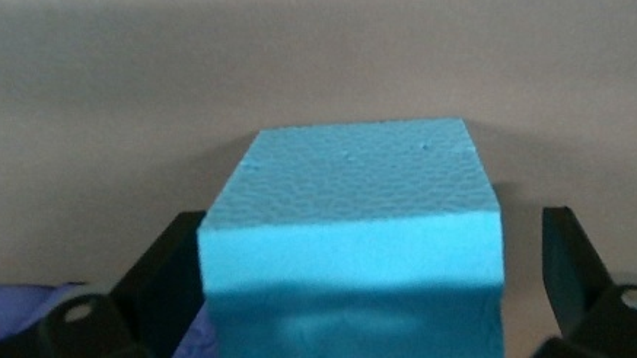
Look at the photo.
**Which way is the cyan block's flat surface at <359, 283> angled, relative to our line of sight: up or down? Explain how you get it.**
Normal (right, down, forward): (-0.13, 0.38, -0.92)
Result: down

